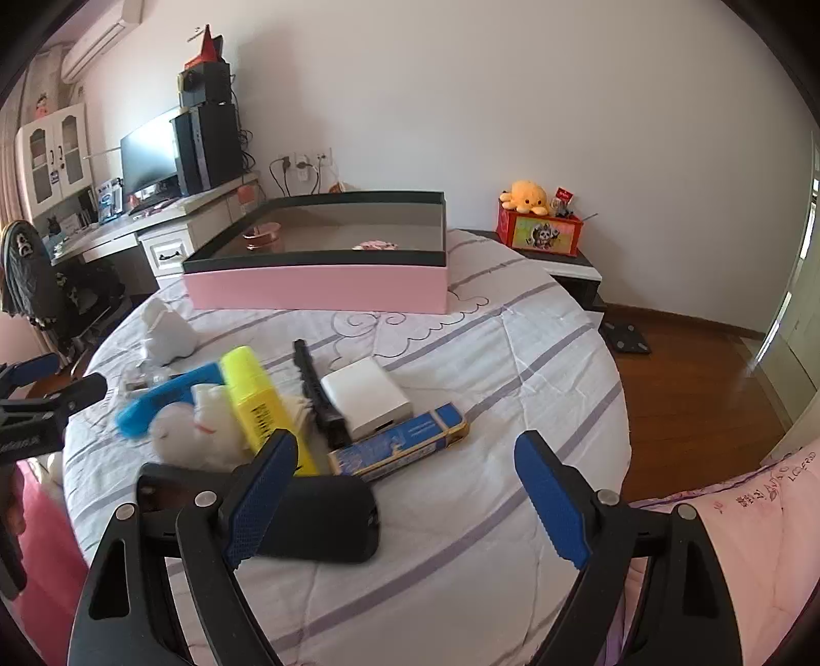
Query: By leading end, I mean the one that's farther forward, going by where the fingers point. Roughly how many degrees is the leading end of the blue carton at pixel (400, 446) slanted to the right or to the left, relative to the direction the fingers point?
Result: Right by 65°.
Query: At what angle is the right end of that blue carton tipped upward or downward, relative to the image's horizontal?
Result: Up by 25°.
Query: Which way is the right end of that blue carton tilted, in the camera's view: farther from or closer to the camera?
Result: Farther.
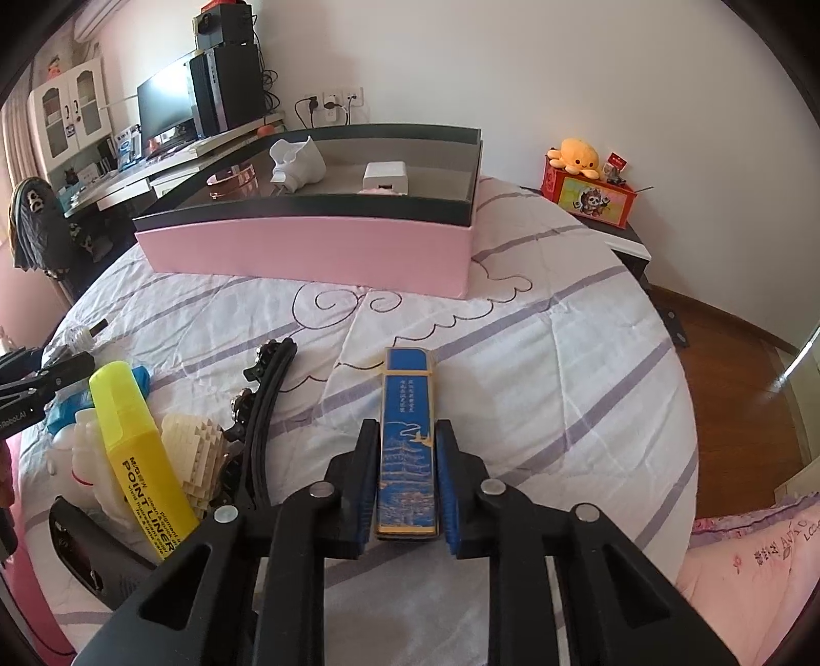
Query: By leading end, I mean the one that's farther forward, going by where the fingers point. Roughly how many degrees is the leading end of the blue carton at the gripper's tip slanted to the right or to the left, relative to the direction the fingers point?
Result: 0°.
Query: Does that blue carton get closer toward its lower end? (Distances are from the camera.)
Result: Yes.
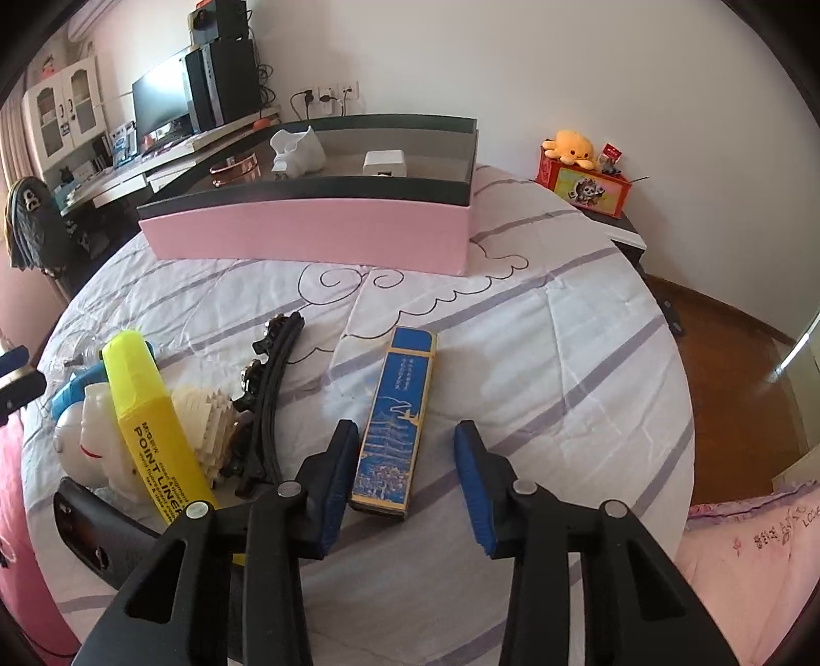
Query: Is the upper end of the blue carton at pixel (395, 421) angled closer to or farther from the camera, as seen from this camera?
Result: Farther.
